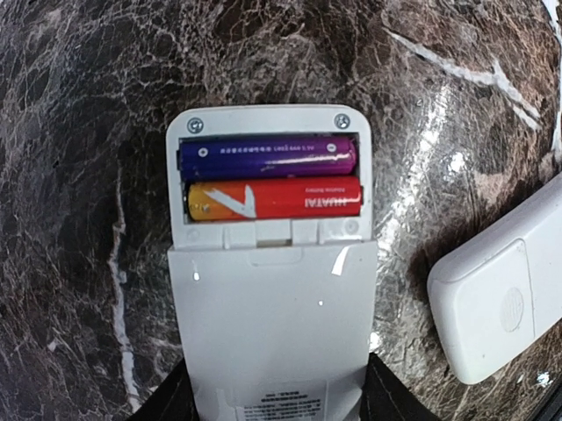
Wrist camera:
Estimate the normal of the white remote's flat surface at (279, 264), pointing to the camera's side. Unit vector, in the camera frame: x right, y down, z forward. (0.08, 0.09, -0.99)
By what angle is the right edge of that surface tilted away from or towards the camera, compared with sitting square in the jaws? away by 4°
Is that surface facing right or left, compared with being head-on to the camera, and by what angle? right by 5°
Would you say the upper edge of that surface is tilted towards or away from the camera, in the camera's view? towards
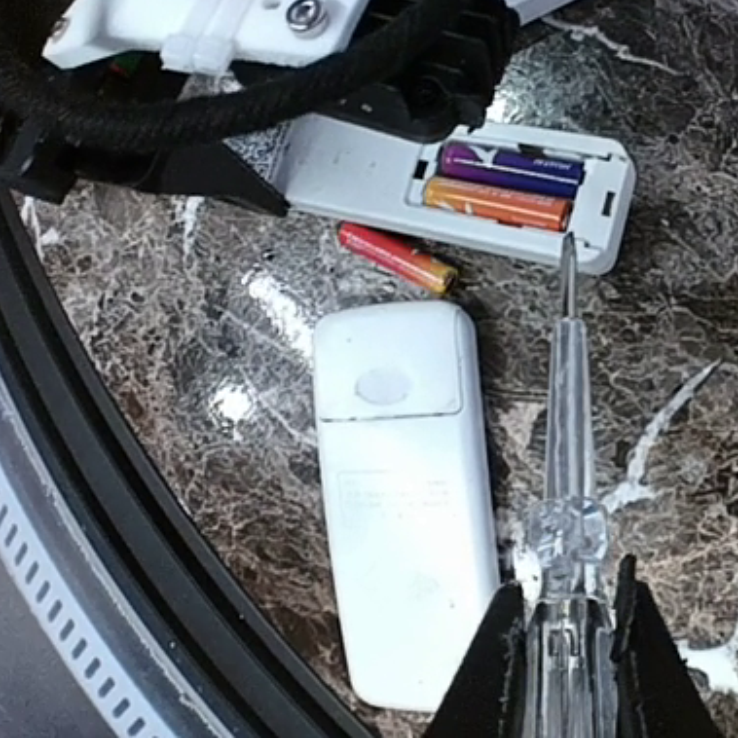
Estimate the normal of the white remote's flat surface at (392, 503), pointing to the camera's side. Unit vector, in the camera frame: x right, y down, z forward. (-0.41, -0.02, -0.91)
